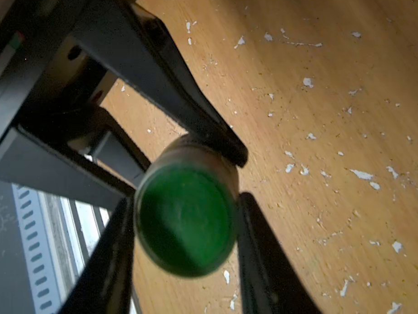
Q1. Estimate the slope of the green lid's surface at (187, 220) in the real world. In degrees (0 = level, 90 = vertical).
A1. 21°

